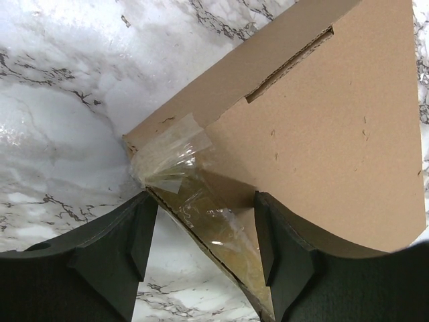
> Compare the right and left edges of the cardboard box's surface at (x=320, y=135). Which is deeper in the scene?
Right.
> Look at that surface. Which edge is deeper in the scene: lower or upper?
Lower.
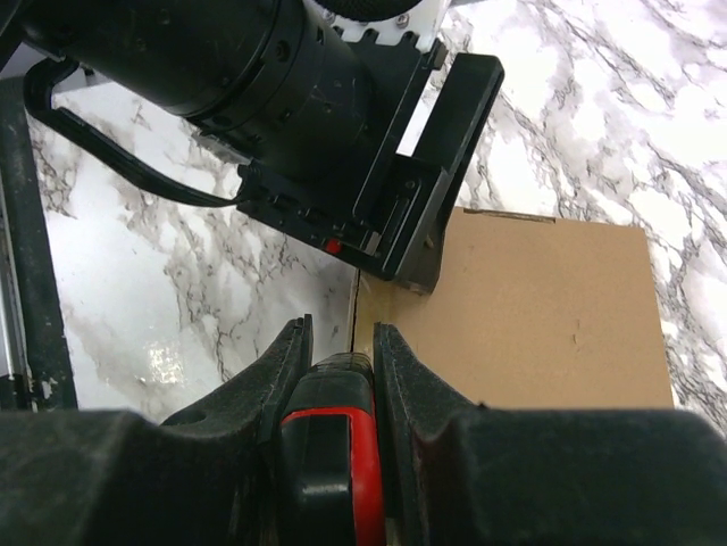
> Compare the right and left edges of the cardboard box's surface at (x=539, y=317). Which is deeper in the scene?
Right.
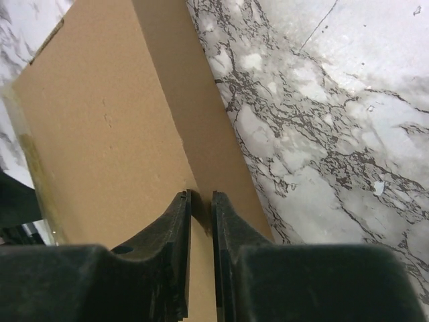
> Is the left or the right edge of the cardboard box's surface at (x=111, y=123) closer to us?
Right.
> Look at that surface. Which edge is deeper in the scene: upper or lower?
Lower.
